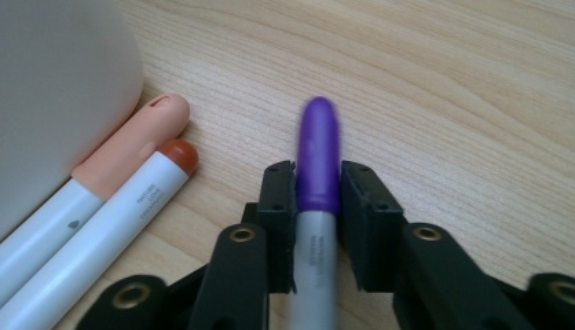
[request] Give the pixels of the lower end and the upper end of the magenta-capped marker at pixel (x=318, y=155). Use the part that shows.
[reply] (x=316, y=212) and (x=320, y=98)
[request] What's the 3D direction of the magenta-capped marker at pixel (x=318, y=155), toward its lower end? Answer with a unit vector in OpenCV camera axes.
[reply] x=-0.08, y=0.89, z=-0.46
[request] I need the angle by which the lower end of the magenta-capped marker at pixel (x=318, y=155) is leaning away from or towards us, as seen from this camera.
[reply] 30° towards
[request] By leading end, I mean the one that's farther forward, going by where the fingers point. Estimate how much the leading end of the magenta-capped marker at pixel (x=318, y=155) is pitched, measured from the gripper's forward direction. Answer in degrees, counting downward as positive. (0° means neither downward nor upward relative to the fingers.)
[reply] -45
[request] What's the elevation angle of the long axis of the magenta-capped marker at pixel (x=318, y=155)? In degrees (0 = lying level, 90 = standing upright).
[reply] 4°
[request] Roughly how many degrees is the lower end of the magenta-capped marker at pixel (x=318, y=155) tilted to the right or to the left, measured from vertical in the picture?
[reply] 2° left
